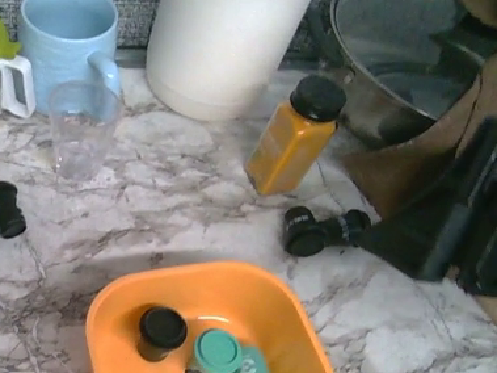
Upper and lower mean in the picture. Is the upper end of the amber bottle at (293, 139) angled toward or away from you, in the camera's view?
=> toward me
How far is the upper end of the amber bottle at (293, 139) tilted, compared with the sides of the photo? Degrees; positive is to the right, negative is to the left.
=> 31
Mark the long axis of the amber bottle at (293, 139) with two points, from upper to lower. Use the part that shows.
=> (329, 79) and (260, 193)
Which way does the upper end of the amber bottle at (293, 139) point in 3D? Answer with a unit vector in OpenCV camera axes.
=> [0.37, -0.69, -0.63]
